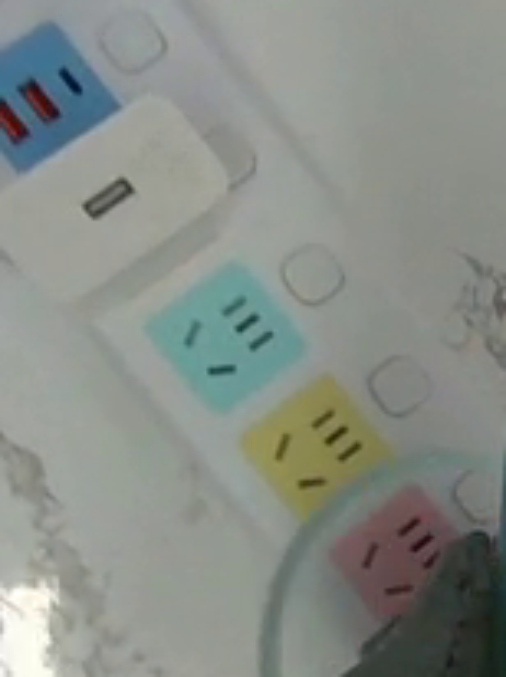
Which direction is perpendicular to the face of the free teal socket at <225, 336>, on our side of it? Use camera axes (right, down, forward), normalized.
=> x=0.03, y=-0.07, z=-1.00
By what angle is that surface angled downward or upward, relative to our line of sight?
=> Upward by 4 degrees
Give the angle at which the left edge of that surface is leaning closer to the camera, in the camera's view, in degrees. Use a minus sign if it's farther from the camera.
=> 0
